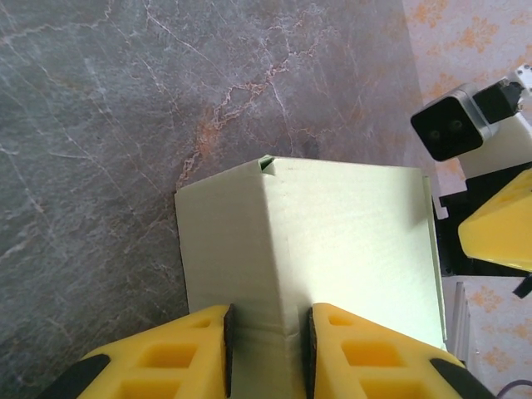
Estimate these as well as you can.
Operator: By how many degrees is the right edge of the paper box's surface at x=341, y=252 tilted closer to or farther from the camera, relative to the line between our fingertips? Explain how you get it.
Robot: Normal (right, down, forward): [0.75, -0.13, -0.65]
Line between the fingertips: [1.00, -0.02, -0.01]
Result: Farther by 50°.
